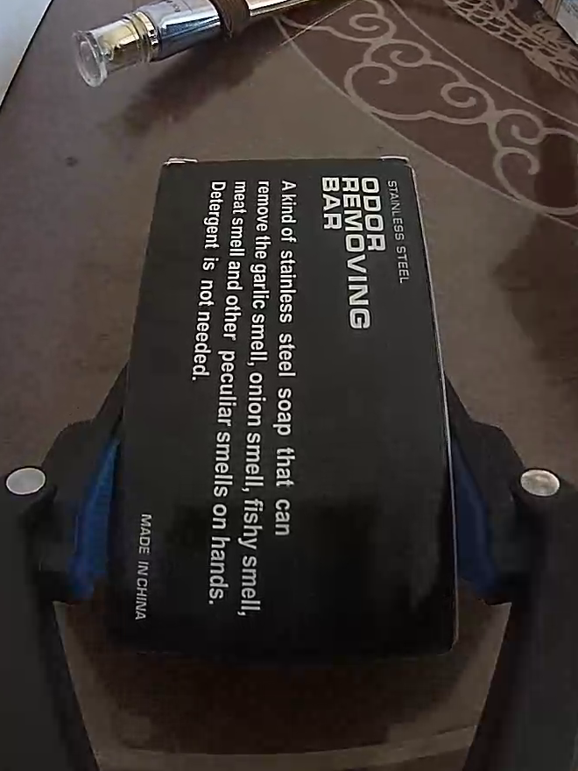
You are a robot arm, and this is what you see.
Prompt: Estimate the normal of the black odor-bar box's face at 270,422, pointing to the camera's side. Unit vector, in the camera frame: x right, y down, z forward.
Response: (0.06, -0.27, -0.96)

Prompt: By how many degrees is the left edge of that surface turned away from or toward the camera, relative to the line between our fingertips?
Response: toward by 1°

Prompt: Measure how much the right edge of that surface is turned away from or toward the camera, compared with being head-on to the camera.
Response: away by 1°

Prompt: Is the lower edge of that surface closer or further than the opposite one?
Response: closer

